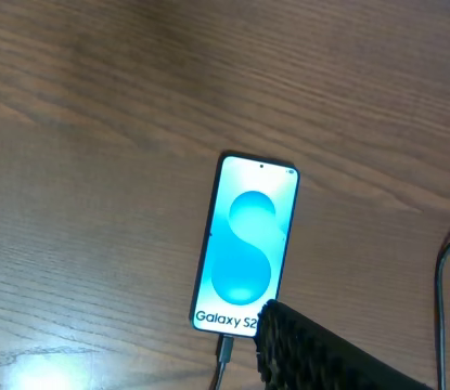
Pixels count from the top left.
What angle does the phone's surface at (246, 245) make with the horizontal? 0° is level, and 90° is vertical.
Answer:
2°.
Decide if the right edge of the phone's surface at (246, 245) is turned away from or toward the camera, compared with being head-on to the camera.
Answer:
Away from the camera.
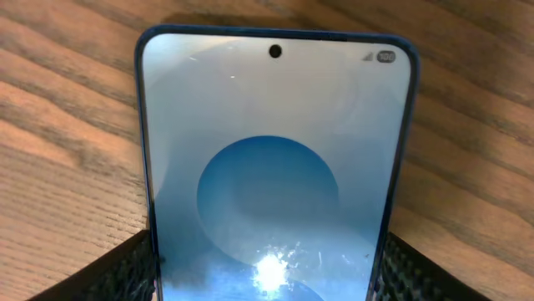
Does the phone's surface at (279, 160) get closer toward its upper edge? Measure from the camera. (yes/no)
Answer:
Yes.
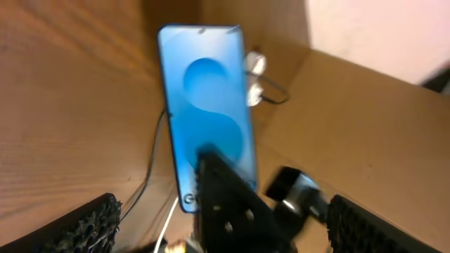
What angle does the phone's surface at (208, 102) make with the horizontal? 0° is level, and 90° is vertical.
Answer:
50°.
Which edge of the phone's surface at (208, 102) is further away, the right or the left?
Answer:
The right edge.
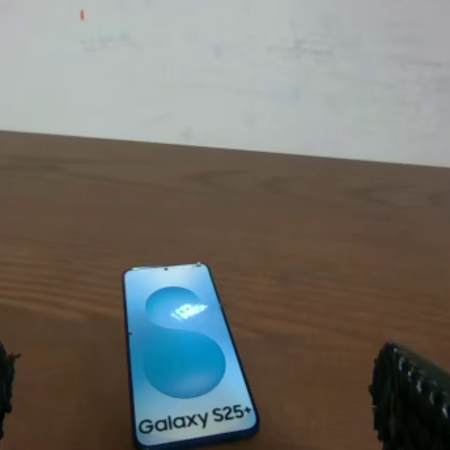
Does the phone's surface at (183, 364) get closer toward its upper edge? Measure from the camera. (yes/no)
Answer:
No.
